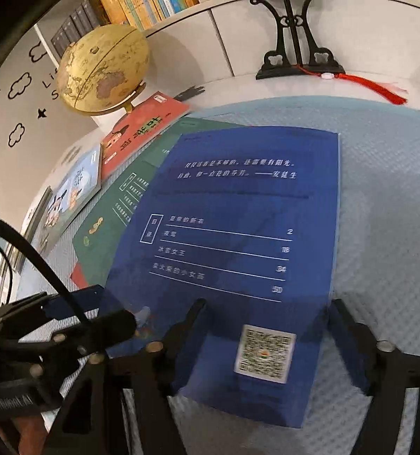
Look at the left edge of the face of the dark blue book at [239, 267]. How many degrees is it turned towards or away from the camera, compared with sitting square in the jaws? Away by 10 degrees.
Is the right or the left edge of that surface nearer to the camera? Right.
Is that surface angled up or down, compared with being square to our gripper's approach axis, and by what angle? Up by 39 degrees.
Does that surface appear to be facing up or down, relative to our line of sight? Up.
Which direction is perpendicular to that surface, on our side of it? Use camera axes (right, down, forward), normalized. x=-0.39, y=-0.47, z=-0.79
